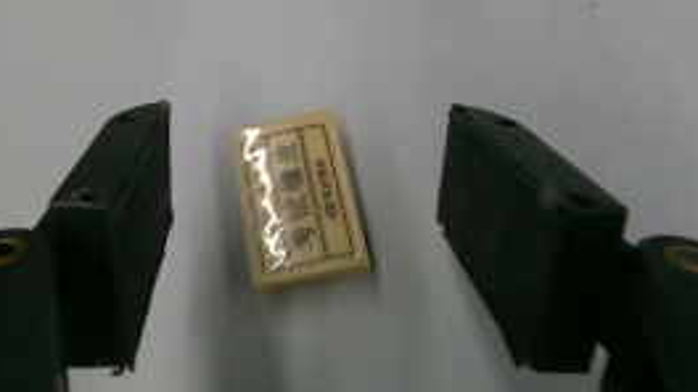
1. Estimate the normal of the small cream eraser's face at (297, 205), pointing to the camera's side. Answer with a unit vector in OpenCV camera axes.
(0.02, -0.25, -0.97)
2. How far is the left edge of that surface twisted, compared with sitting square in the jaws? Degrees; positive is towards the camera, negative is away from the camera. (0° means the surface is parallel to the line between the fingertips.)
-8
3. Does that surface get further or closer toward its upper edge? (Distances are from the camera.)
Further
